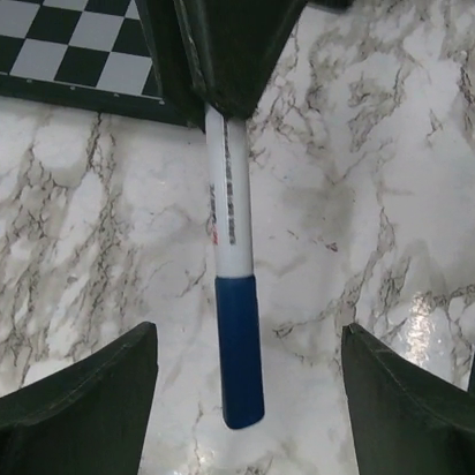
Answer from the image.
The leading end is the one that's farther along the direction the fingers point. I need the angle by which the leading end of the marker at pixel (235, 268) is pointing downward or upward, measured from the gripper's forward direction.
49° upward

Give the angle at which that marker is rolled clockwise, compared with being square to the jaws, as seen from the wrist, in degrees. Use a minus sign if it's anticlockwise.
-3

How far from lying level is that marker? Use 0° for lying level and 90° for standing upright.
27°

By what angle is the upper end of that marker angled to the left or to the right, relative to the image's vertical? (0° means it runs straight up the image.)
3° to the left

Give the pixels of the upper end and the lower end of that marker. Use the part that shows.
(227, 107) and (243, 428)

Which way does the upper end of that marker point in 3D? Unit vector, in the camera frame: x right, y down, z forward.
[-0.04, -1.00, -0.06]

